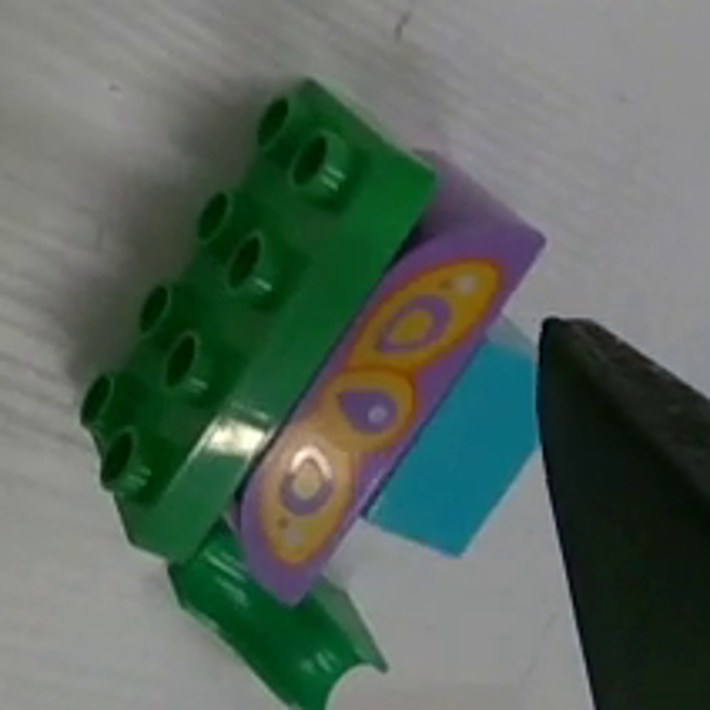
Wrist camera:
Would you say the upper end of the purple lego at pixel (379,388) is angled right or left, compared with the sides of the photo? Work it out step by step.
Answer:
Ends: upper (509,202); lower (247,578)
Result: Right
